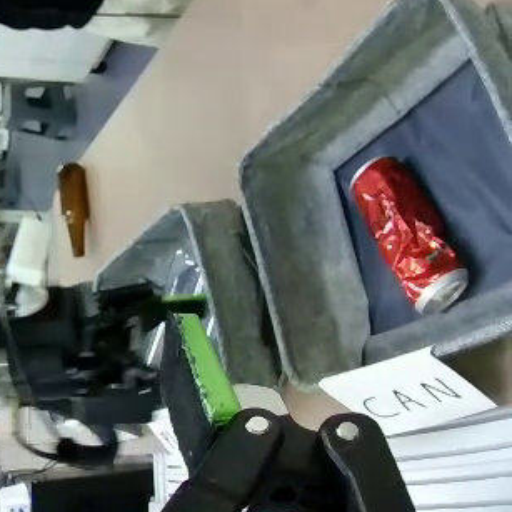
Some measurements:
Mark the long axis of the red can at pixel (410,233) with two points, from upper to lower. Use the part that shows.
(368,161) and (448,307)

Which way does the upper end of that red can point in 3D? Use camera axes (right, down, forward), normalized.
x=-0.36, y=-0.81, z=0.47

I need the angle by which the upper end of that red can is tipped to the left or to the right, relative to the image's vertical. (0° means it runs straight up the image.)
to the left by 29 deg

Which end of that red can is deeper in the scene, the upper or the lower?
the upper end

